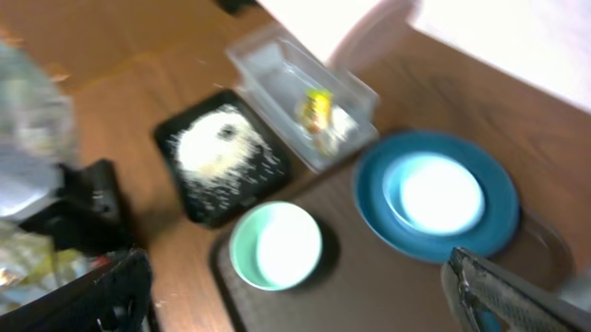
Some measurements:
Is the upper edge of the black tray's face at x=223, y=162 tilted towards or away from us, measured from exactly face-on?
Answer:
Away
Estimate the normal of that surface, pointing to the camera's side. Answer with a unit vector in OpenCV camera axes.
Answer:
(-0.17, -0.57, -0.80)
